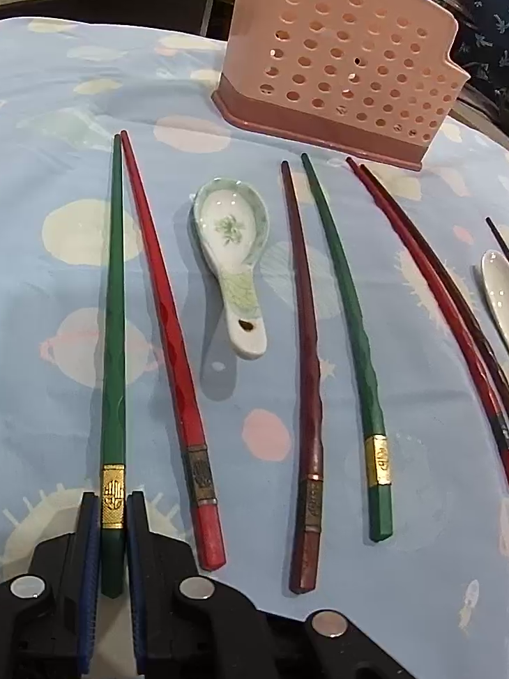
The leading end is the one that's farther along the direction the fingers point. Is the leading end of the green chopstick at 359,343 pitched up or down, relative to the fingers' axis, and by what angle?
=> 48° up
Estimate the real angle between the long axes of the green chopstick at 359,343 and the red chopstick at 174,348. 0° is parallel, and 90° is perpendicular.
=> 13°
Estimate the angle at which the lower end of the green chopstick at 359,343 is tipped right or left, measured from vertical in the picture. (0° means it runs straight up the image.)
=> 11° right
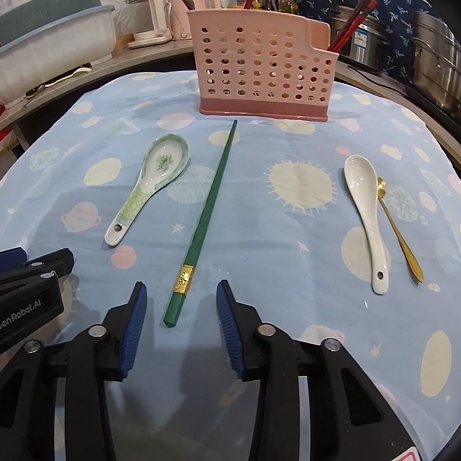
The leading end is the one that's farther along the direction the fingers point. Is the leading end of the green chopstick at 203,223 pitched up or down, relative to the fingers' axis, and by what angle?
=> 41° up
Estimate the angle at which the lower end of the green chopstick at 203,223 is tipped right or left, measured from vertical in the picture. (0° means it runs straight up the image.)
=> 18° left
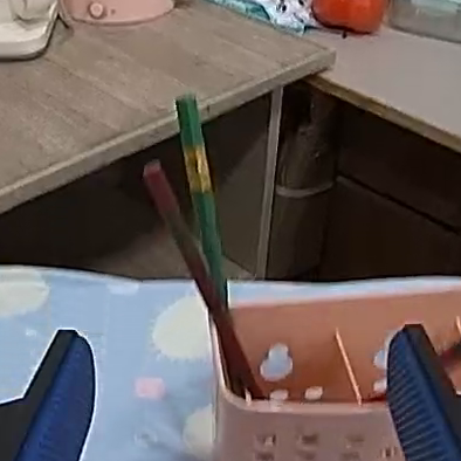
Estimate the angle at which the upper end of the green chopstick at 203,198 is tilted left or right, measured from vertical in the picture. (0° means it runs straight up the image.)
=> 10° left
